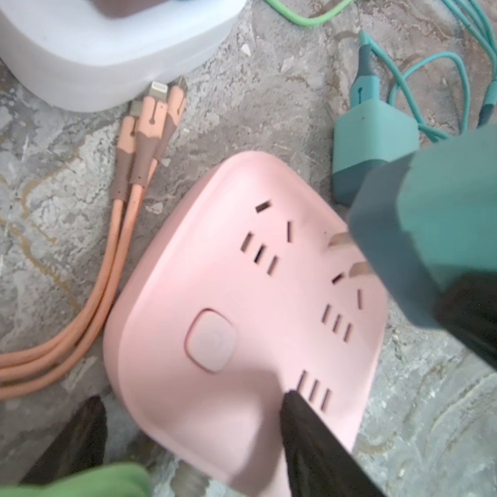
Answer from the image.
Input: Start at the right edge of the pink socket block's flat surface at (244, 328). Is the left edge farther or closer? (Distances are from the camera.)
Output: closer
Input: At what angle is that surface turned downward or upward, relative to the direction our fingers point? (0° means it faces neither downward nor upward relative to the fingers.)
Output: 35° up
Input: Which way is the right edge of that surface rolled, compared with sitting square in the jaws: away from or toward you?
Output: away
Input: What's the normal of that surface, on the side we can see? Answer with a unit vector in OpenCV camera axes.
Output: (0.56, -0.11, -0.82)
